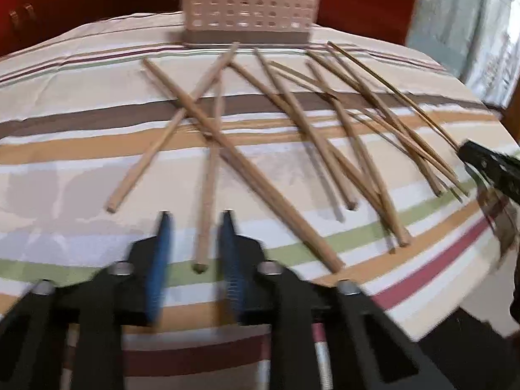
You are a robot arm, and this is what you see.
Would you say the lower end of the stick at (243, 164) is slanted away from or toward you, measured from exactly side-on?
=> toward me
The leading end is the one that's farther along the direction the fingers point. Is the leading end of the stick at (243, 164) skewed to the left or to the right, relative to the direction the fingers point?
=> to the left
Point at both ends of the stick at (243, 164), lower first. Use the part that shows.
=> (337, 272) and (144, 58)
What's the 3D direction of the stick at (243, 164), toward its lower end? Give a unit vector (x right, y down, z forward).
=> x=0.61, y=0.70, z=-0.37
